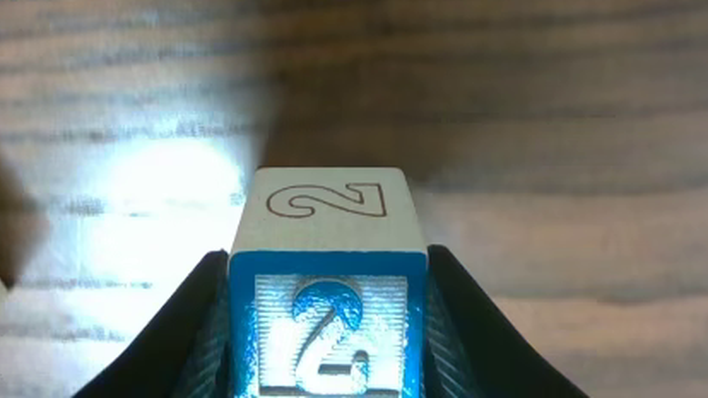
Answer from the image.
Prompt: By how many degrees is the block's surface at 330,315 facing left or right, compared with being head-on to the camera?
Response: right by 3 deg

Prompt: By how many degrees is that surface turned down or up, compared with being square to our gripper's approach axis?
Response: up by 17 deg

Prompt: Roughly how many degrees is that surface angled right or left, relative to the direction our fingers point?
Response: right by 2 deg

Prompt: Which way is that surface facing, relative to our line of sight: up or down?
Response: down

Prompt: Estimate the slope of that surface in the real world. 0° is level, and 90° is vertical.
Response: 9 deg

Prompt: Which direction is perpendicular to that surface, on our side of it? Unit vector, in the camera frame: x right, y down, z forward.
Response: (0.09, 0.32, -0.94)

